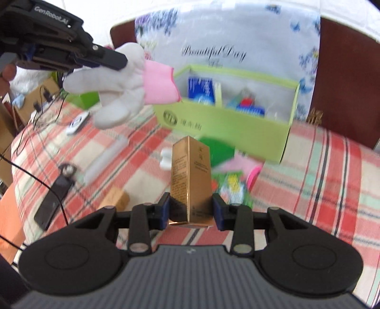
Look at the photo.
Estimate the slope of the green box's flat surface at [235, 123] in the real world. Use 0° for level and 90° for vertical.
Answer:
89 degrees
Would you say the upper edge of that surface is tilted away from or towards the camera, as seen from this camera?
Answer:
towards the camera
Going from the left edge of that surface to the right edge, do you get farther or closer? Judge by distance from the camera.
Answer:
closer
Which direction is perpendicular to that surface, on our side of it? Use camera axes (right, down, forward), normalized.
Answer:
x=-0.54, y=0.70, z=-0.47
